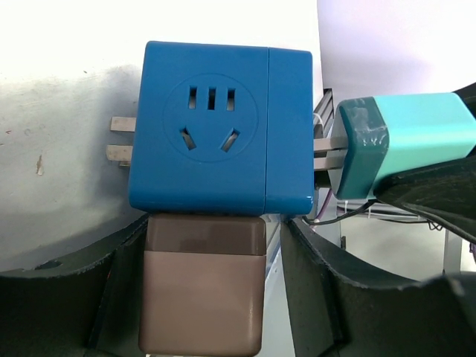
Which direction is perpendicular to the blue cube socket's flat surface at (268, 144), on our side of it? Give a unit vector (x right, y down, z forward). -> [0.05, -0.25, -0.97]
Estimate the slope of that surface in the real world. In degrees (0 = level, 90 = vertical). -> 62°
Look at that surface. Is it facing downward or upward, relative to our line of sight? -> upward
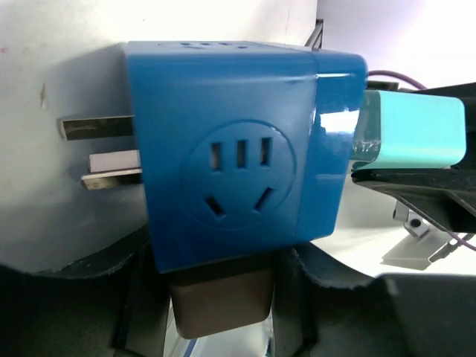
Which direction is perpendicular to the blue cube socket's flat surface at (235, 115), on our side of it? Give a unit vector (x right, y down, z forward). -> [0.32, 0.42, -0.85]
